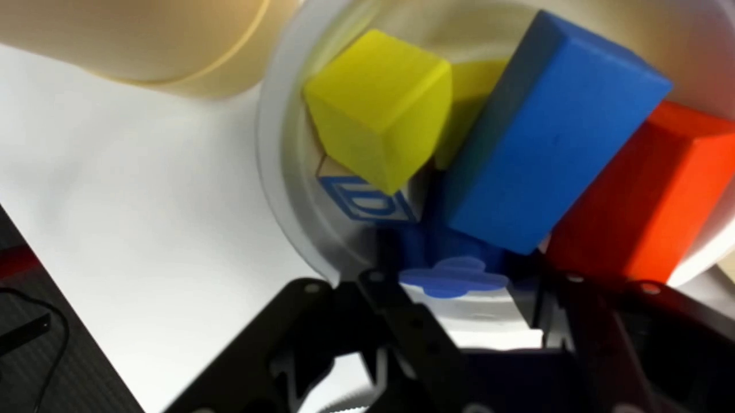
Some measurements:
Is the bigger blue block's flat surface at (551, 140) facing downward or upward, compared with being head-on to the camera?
Downward
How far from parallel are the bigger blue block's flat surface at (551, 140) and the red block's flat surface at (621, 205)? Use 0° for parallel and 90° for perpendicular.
63°
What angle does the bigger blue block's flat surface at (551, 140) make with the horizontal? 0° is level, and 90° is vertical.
28°
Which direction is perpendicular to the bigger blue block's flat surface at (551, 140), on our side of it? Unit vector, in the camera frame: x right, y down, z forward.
(-0.12, 0.61, -0.79)
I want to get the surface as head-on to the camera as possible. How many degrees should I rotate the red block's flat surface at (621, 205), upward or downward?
0°
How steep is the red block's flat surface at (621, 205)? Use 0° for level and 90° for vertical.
62°
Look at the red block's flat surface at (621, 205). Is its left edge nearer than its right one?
No
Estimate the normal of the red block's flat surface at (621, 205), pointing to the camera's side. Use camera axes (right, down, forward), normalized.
(-0.90, 0.00, -0.44)
